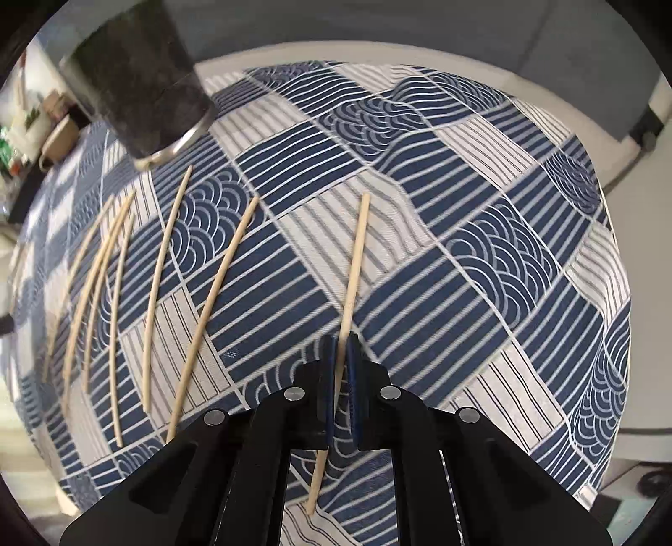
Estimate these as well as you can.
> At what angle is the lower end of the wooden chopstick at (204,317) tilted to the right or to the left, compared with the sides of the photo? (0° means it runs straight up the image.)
to the left by 19 deg
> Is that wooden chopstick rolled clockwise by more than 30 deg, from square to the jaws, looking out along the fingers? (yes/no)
no
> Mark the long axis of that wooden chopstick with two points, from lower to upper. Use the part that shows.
(170,443) and (257,196)
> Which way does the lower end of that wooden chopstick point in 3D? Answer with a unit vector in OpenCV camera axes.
(-0.30, 0.91, -0.29)
